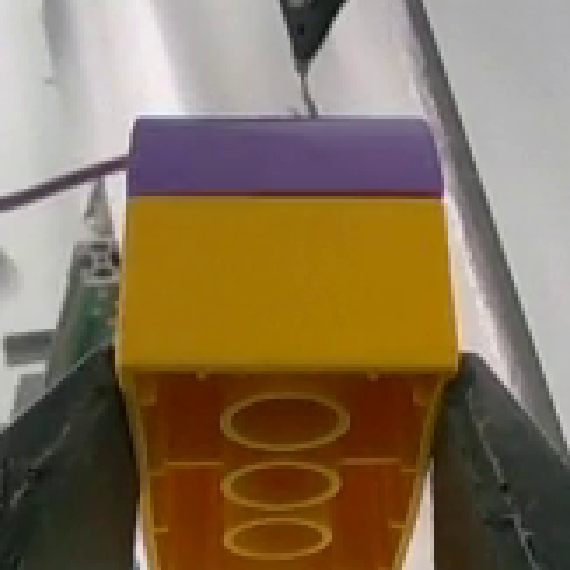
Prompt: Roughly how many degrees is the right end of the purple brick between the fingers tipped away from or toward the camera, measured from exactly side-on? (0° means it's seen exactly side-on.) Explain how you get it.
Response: Ends: right (442, 157); left (131, 158)
Axis, left to right (right, down, forward): [1.00, -0.01, 0.03]
Result: 2 degrees away

